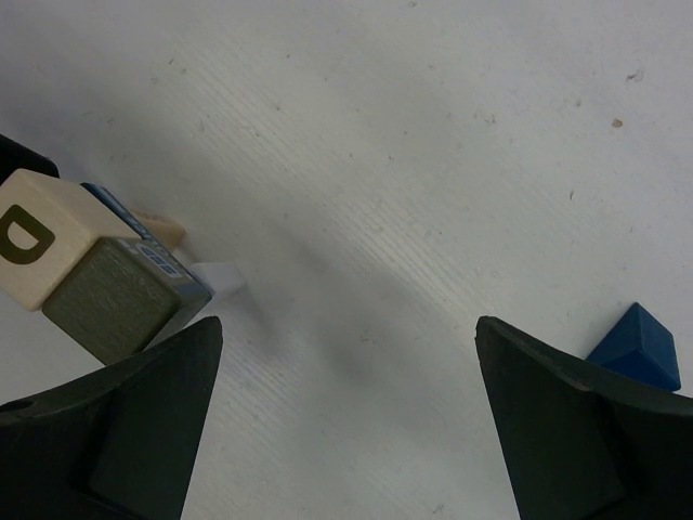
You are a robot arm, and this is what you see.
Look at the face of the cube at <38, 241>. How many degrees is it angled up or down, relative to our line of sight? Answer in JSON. {"direction": "up", "degrees": 4}
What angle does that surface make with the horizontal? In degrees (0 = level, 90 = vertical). 1 degree
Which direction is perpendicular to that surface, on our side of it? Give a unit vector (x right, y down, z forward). [0.00, -0.03, -1.00]
